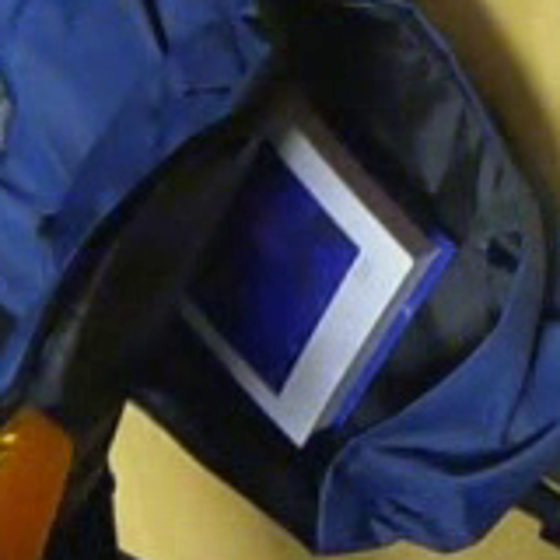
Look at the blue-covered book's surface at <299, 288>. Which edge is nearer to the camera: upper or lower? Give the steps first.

Normal (right, down, forward): (-0.70, 0.25, -0.66)
Result: Upper

